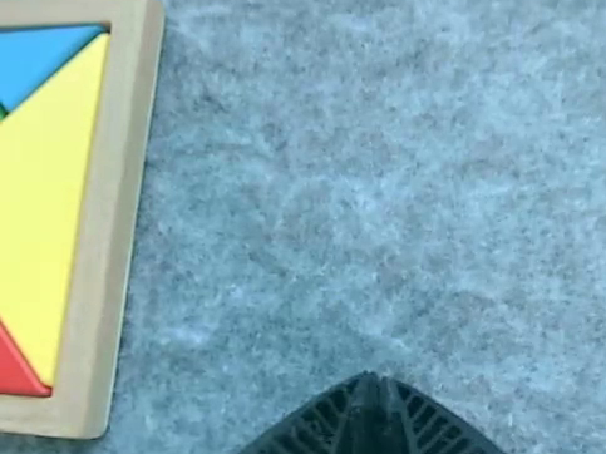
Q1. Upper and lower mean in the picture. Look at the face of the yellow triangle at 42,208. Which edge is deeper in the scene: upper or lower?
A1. upper

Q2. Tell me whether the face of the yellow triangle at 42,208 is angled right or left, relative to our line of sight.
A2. left

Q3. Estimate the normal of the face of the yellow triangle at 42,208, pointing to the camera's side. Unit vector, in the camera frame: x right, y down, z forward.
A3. x=-0.29, y=-0.24, z=-0.93

